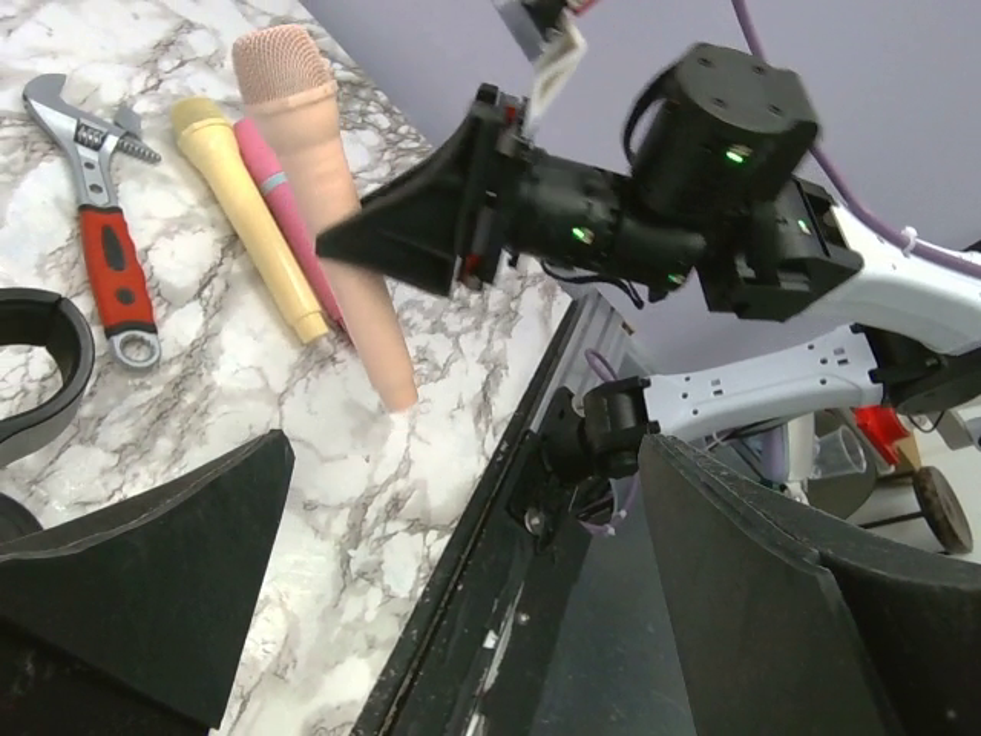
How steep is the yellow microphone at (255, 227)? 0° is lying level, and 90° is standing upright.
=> 3 degrees
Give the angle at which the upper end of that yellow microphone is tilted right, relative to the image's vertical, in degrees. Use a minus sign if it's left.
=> -29
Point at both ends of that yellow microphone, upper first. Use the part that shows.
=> (183, 100) and (317, 338)
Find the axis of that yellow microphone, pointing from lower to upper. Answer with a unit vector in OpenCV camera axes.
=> x=-0.49, y=-0.87, z=-0.02
